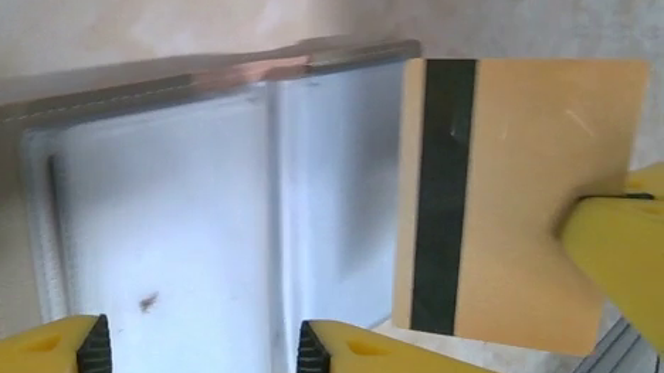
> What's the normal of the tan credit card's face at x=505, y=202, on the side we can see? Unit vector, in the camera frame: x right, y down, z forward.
[-0.14, 0.35, -0.93]
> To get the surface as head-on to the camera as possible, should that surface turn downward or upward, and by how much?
turn it 22° upward
